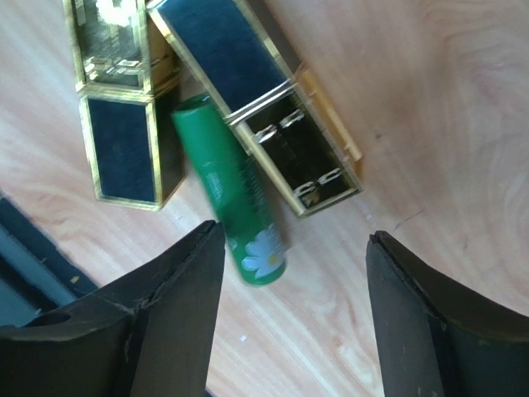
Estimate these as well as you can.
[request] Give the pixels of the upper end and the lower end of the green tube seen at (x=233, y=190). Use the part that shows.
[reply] (x=191, y=97) and (x=274, y=281)
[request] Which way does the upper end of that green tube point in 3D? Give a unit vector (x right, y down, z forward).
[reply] [-0.36, -0.84, -0.42]
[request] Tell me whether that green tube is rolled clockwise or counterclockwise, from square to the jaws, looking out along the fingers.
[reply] Counterclockwise.
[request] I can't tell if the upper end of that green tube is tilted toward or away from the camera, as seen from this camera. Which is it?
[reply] Toward.
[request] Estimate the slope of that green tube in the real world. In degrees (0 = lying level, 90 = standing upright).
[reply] 0°.
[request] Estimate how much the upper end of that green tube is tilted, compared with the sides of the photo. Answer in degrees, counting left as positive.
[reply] 24
